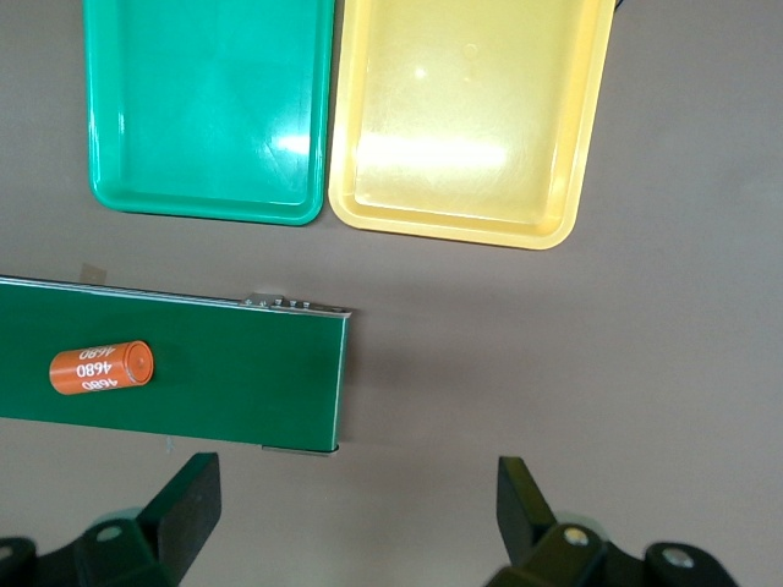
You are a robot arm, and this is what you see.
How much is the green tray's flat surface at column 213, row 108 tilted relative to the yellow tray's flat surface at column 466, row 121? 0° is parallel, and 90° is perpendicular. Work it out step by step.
Normal (right, down, forward): x=-0.02, y=0.17, z=-0.98
Other normal: x=-0.02, y=0.18, z=-0.98
Result: 1°
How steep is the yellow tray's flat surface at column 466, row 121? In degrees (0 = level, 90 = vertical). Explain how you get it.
Normal (right, down, forward): x=-0.02, y=0.18, z=-0.98
Up: x=-0.02, y=0.18, z=-0.98
Result: 0°
